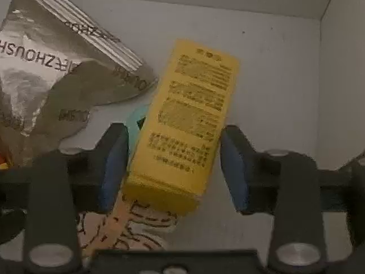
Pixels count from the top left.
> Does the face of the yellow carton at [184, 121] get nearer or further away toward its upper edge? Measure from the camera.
further away
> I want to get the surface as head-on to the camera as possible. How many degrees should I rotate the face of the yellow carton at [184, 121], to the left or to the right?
turn it 6 degrees left
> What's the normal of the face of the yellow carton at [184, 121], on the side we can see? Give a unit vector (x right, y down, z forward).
x=0.09, y=-0.31, z=-0.95
